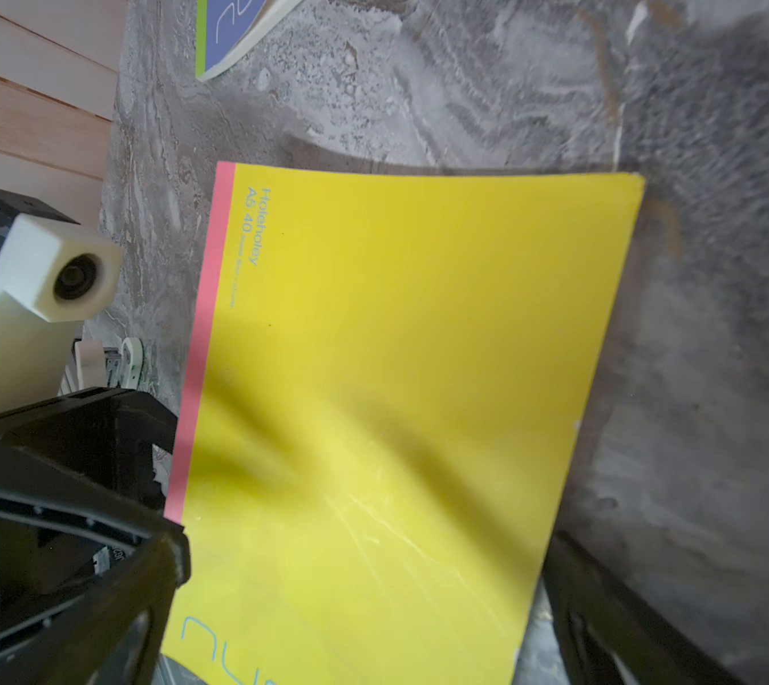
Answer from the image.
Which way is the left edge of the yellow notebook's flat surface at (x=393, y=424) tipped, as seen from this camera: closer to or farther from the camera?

Farther from the camera

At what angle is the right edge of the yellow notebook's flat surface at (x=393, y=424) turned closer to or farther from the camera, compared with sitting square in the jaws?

Closer to the camera by 33°

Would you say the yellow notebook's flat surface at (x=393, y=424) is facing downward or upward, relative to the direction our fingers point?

Upward

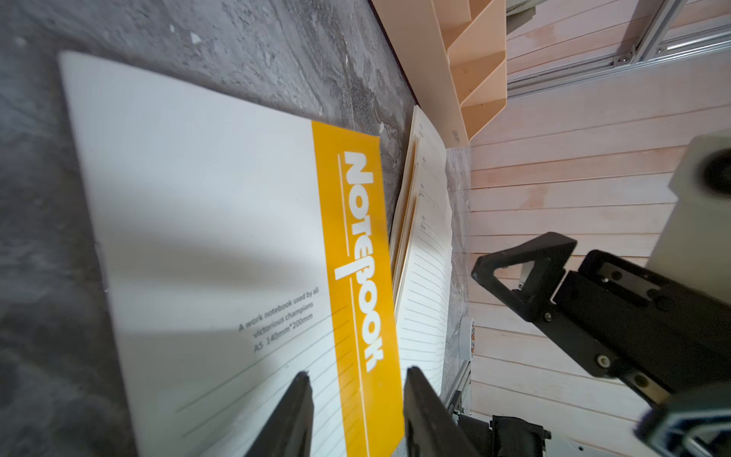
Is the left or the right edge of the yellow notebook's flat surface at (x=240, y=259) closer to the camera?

The left edge

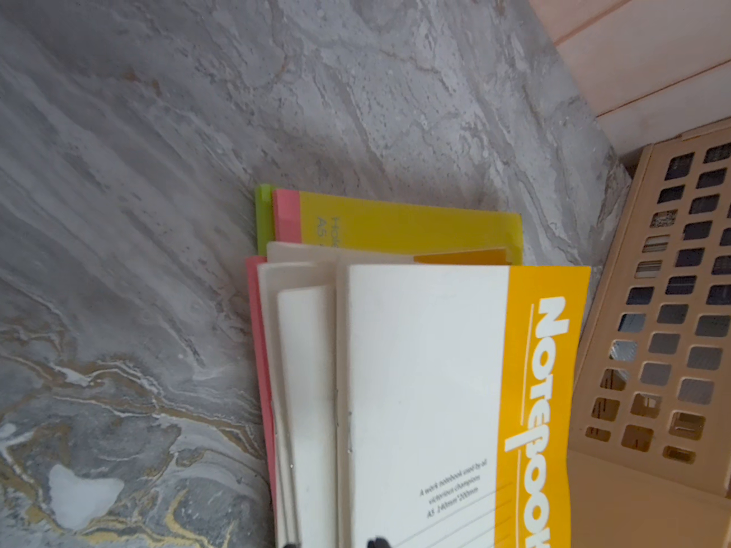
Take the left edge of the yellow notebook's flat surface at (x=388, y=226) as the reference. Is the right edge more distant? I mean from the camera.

Yep

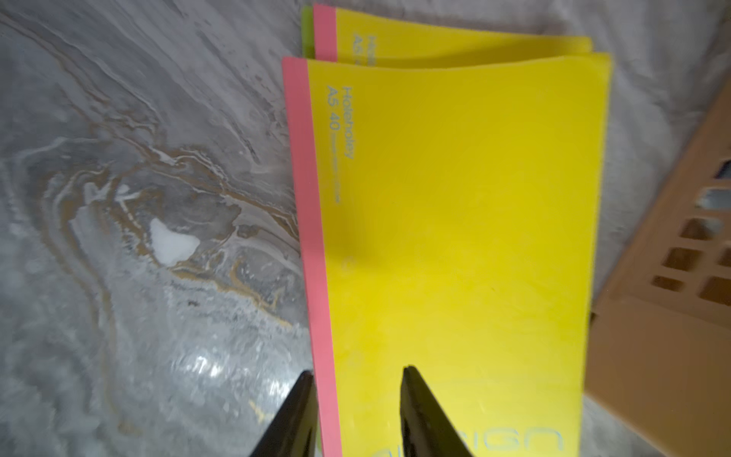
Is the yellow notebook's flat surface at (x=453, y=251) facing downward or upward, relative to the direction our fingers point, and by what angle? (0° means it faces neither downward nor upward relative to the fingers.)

Upward by 18°

